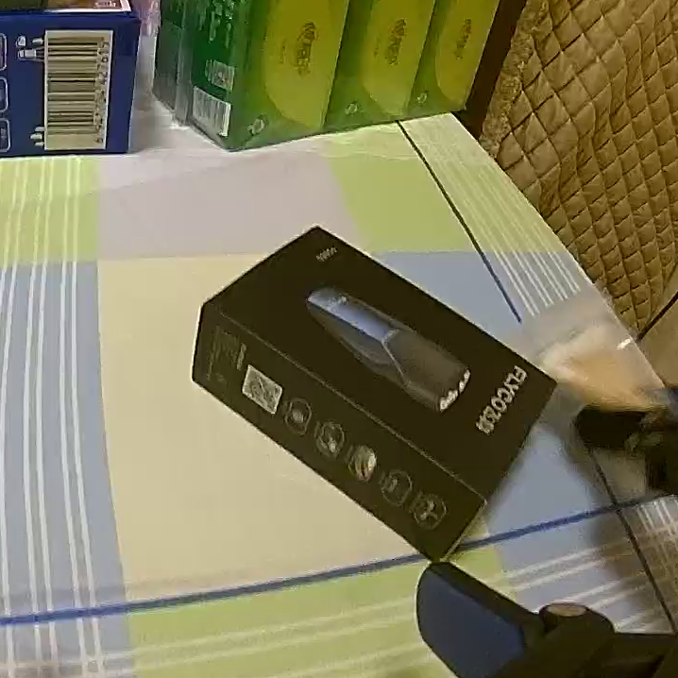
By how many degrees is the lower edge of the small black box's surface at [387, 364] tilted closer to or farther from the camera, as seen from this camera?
Closer by 44°
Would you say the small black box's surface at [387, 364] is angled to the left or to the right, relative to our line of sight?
Right
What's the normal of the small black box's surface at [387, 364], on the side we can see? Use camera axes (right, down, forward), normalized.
x=0.26, y=-0.68, z=-0.68
